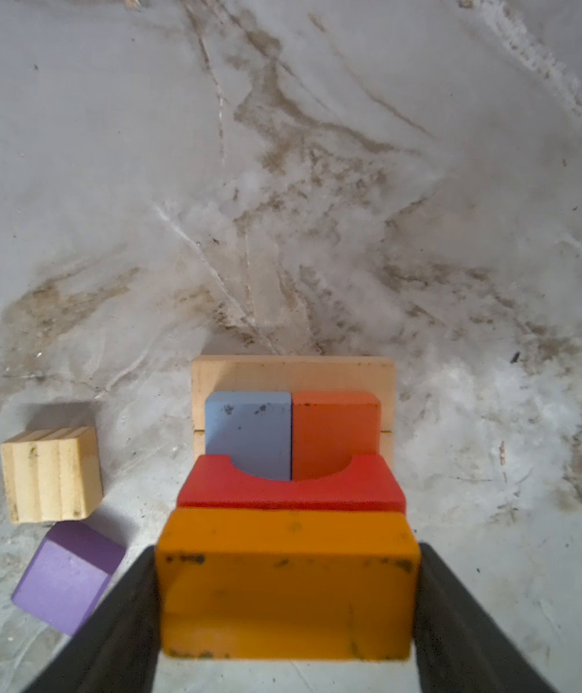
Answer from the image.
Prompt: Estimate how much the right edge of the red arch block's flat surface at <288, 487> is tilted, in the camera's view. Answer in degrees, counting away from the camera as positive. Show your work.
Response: Normal (right, down, forward): (0.01, -0.99, -0.12)
Result: 1

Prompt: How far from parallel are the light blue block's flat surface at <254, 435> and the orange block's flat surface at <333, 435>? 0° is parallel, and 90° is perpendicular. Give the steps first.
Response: Normal (right, down, forward): (0.00, 0.09, -1.00)
Other normal: (0.00, 0.08, -1.00)
Result: 0 degrees.

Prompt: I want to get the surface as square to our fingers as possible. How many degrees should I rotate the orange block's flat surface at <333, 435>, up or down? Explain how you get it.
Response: Normal (right, down, forward): (0.00, 0.08, -1.00)
Fingers: (-0.02, -0.46, 0.89)
Result: Turn it down by 22 degrees.

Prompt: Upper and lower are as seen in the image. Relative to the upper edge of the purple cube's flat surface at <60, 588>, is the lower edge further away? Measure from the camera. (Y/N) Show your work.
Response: Normal (right, down, forward): (0.00, 0.13, -0.99)
Result: Y

